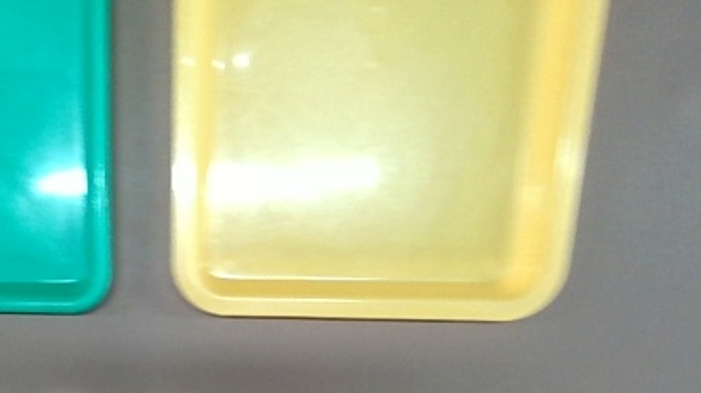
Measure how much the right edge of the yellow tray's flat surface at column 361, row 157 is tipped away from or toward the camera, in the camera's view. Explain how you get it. Normal (right, down, forward): (0.18, -0.08, -0.98)
Result: 11 deg away from the camera.
